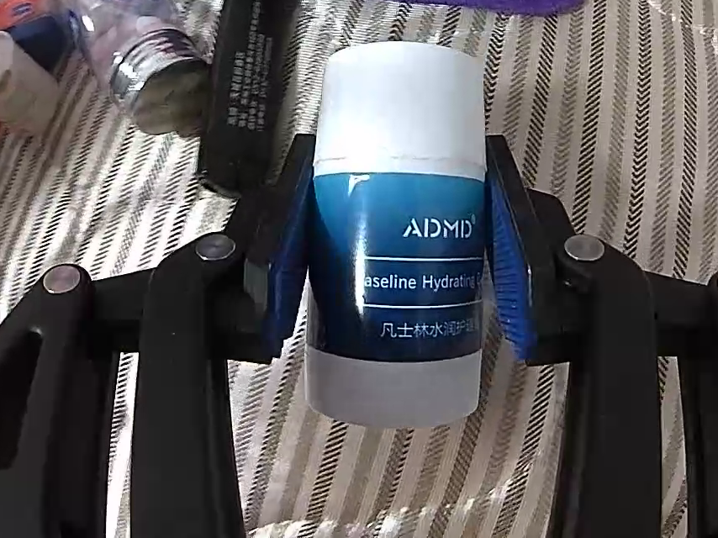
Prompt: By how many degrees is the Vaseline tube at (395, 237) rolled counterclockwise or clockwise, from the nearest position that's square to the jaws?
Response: 6 degrees CW

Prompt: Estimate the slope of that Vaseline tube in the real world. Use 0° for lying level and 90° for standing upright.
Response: 7 degrees

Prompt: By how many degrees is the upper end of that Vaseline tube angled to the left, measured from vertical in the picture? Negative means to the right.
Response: -5

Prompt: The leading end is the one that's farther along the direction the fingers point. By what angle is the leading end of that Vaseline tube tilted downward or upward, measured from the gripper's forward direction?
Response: 49 degrees up

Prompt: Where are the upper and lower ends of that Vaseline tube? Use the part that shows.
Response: (411, 42) and (379, 428)

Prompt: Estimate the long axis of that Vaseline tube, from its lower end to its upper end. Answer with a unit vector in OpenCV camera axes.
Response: x=0.09, y=-0.99, z=-0.05

